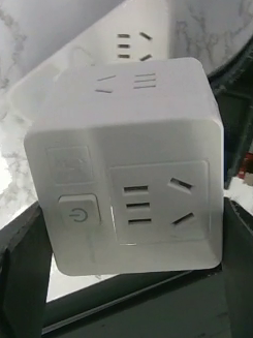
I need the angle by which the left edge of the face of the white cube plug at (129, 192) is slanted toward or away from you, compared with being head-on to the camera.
0 degrees
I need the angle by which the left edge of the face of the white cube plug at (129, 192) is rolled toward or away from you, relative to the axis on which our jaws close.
toward me by 1 degree
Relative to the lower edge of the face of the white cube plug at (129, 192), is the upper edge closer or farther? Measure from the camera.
closer
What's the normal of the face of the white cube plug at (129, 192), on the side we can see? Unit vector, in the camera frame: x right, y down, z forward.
[-0.01, 0.46, -0.89]
